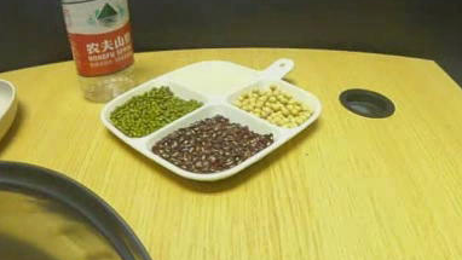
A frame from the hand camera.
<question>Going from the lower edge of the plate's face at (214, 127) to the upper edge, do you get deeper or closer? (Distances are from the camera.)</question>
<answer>Deeper</answer>
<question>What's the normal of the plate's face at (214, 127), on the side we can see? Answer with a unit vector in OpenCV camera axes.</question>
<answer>(-0.06, -0.81, -0.59)</answer>
